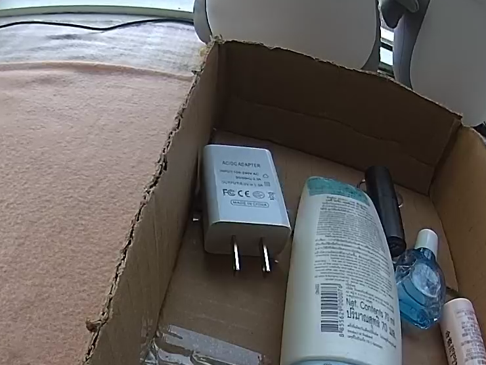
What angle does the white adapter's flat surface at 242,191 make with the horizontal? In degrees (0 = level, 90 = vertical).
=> 8°
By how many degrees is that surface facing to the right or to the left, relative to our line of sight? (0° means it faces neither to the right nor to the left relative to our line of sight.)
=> right by 15°
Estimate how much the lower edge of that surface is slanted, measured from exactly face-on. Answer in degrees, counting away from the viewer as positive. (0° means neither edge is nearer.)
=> -43
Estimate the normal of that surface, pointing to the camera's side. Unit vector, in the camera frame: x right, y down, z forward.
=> [0.19, -0.69, -0.70]
